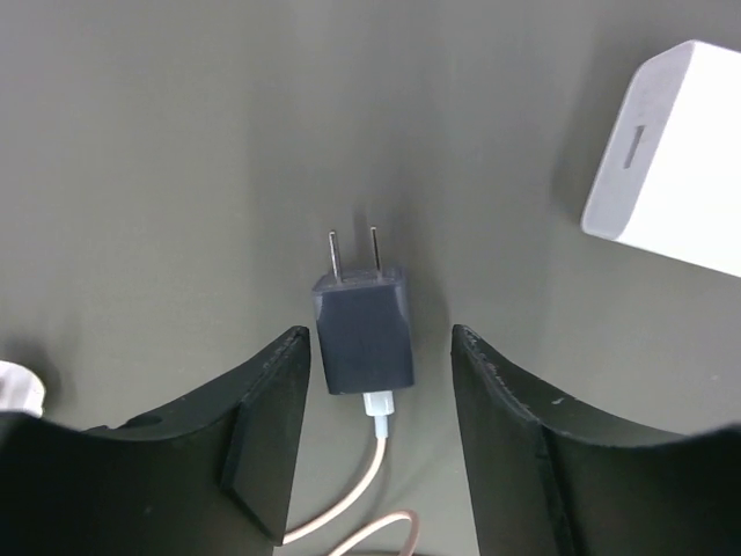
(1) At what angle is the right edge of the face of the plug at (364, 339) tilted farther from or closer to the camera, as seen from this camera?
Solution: 4° closer
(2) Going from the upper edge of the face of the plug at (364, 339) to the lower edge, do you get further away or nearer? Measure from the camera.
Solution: further away
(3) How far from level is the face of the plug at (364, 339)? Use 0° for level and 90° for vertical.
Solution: 1°
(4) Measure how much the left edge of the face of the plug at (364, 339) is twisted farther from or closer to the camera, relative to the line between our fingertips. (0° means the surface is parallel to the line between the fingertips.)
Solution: 1° farther
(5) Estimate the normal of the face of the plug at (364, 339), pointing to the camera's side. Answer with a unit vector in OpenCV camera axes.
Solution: [-0.05, 0.21, -0.98]
